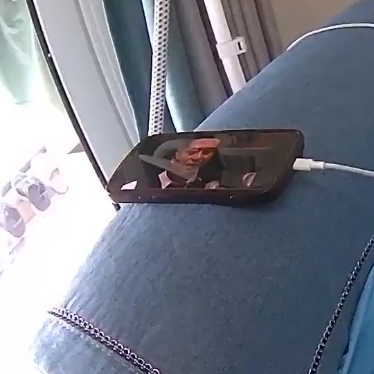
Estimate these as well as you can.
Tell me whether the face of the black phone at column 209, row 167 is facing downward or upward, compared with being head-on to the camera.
up
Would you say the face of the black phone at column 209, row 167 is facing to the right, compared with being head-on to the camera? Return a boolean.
false
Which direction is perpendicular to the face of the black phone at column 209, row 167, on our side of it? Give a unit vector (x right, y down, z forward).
[-0.33, -0.76, -0.55]
